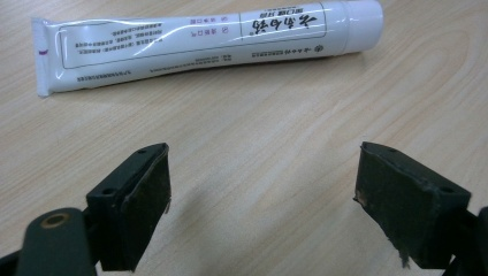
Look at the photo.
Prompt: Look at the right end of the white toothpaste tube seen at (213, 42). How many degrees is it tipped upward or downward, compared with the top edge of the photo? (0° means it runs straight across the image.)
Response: 6 degrees upward.

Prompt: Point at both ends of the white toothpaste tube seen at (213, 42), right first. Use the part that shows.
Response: (382, 24) and (25, 63)

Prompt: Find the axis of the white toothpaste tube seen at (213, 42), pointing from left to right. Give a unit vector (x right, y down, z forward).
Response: (0.99, -0.09, -0.05)

